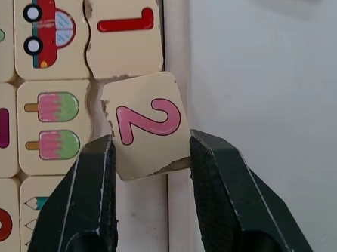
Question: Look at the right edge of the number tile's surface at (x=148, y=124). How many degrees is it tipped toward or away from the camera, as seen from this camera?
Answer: Away by 1 deg

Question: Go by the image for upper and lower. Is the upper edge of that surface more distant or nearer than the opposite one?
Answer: More distant

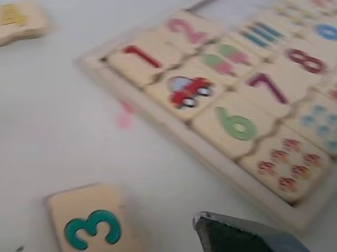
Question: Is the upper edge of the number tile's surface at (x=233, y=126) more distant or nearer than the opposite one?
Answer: More distant

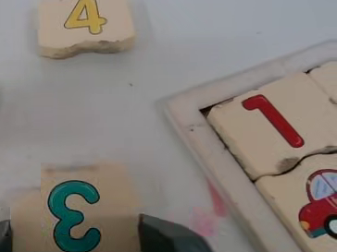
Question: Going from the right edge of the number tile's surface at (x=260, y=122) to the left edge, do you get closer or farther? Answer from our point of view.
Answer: Closer

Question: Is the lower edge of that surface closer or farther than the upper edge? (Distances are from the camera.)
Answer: Closer

